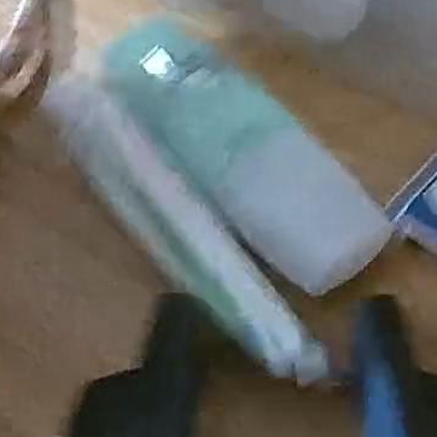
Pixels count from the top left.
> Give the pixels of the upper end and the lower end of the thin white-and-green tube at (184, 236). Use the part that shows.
(50, 83) and (322, 384)
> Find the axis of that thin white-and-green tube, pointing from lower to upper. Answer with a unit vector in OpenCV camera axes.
[-0.62, -0.65, 0.45]
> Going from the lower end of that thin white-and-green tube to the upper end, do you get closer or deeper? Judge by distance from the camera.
deeper
